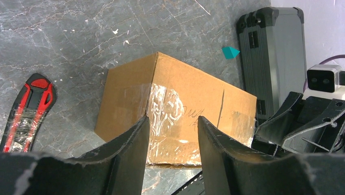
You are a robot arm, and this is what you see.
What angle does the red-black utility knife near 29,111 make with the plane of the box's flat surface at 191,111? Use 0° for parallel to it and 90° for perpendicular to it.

4°

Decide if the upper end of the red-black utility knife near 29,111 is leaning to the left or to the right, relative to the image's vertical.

To the right

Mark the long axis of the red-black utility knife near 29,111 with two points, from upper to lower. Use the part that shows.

44,75 and 11,152

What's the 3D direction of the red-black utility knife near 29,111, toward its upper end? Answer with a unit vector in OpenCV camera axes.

[0.26, -0.95, 0.19]

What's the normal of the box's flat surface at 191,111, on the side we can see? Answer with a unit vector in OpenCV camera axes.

[0.56, 0.05, -0.83]

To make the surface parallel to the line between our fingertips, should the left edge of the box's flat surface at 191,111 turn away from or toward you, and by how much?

Turn it away from me by 35°

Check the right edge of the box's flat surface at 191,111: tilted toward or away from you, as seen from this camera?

Away from me

